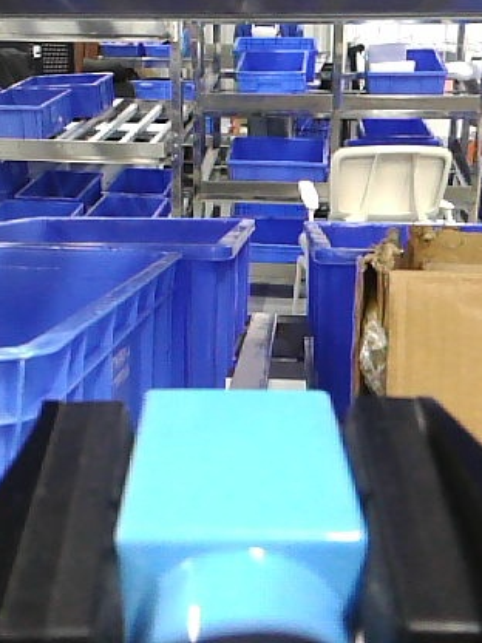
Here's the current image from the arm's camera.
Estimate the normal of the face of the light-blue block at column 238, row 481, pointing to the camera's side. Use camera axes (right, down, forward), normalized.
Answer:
[0.04, -0.90, -0.43]
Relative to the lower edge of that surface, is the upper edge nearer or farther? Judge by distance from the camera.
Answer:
Farther
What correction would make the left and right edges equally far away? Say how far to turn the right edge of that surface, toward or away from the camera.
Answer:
Turn it 4 degrees toward the camera
